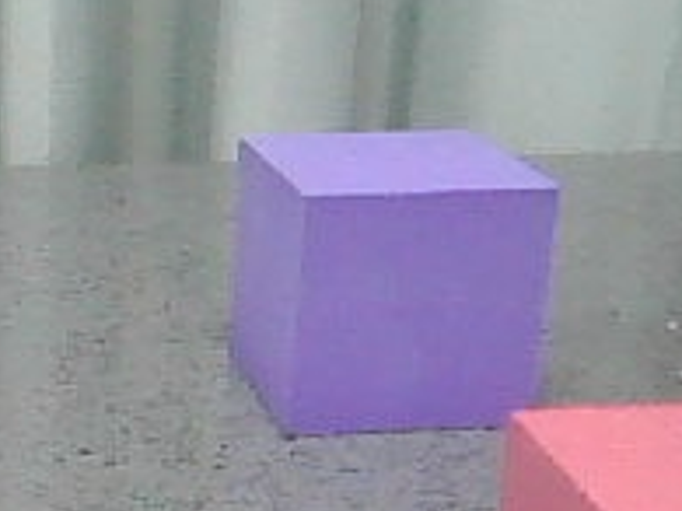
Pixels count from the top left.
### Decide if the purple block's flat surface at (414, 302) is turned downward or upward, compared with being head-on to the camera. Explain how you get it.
Normal (right, down, forward): (0.28, 0.30, -0.91)
Result: down

